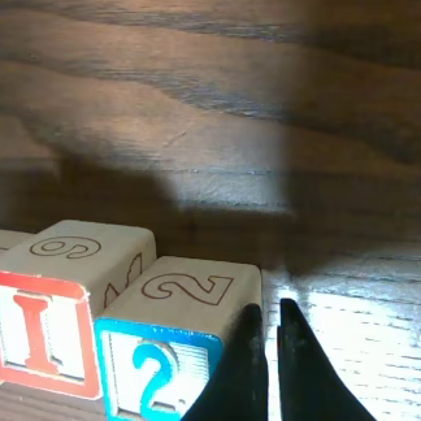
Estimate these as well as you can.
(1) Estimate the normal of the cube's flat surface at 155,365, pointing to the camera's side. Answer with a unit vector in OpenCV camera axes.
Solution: (-0.33, 0.31, -0.89)
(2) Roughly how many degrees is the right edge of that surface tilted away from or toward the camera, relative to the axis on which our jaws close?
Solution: 13° toward.
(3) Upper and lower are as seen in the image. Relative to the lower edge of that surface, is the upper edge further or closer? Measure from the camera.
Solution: Closer.
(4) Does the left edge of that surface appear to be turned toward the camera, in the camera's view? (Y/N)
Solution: N
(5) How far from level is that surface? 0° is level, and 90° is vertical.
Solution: 2°.
